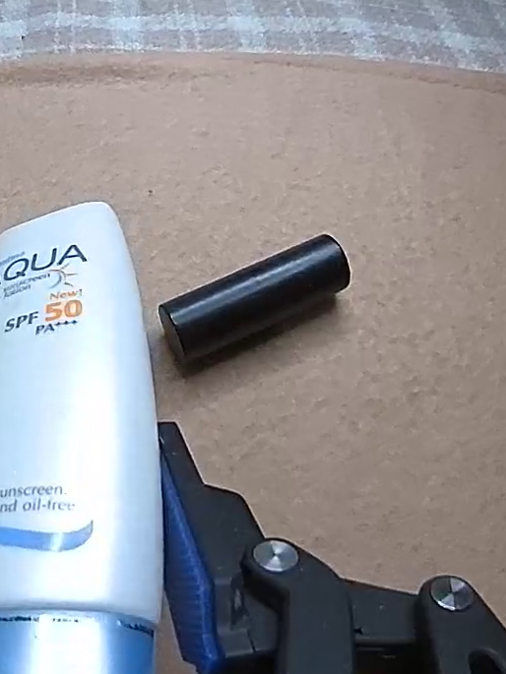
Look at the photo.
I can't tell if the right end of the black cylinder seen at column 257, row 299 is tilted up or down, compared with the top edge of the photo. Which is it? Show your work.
Ends: right column 344, row 253; left column 168, row 343
Result: Up
